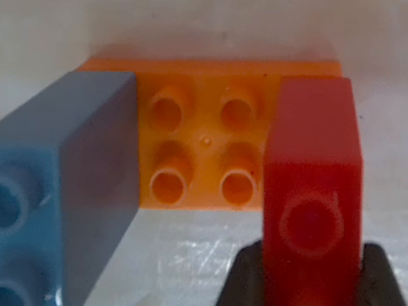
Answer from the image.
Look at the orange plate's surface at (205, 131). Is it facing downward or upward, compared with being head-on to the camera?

down

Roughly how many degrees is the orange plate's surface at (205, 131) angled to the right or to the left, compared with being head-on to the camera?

11 degrees left

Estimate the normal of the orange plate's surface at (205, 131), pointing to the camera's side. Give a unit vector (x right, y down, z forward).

[-0.19, 0.36, -0.92]

